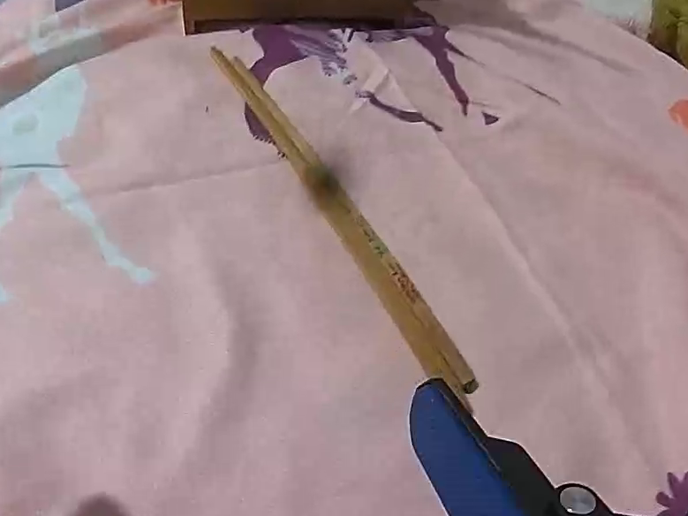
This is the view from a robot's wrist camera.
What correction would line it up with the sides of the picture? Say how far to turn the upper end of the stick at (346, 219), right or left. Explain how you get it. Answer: Ends: upper (215, 46); lower (464, 399)
Result: Turn it right by 35°
